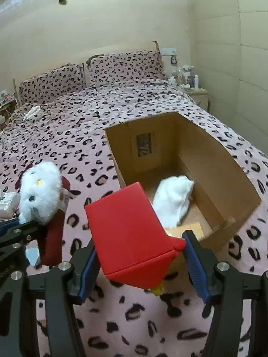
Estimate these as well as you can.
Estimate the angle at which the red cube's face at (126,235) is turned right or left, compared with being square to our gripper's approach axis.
11 degrees left

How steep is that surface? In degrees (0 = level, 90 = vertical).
19 degrees

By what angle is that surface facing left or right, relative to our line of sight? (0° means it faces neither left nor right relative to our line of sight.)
14 degrees left

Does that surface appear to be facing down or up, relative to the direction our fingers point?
up

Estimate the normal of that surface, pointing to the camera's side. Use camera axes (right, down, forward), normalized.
[-0.19, -0.44, -0.88]

